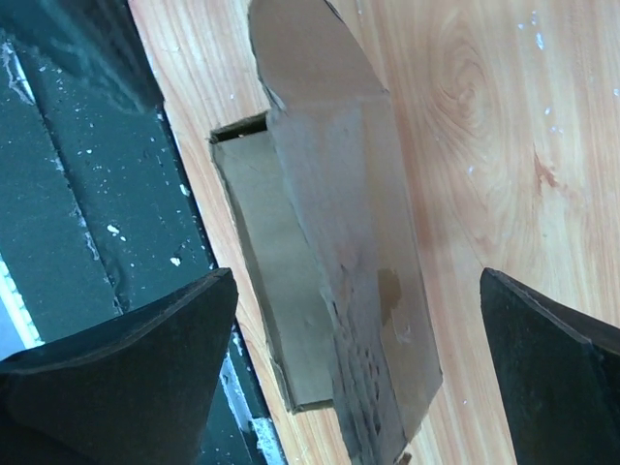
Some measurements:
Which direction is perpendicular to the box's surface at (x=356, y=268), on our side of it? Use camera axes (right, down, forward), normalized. [0.75, -0.04, -0.66]
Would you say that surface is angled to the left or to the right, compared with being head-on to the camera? right
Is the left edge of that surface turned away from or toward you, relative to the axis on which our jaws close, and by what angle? toward by 56°
